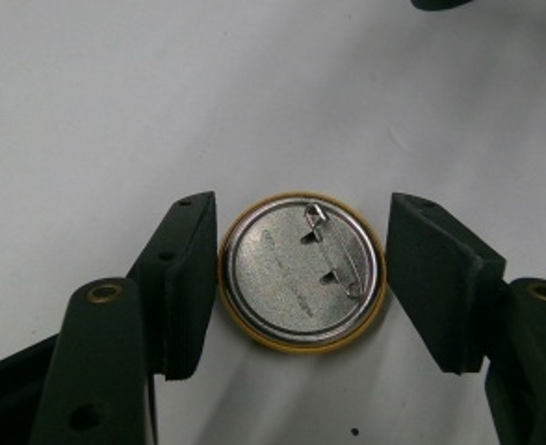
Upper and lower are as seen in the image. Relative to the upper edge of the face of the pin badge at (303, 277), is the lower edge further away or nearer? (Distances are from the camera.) Nearer
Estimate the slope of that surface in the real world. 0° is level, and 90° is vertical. 3 degrees
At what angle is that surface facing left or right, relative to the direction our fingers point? 3 degrees right
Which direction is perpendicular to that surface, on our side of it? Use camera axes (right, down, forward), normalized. [0.03, -0.41, -0.91]
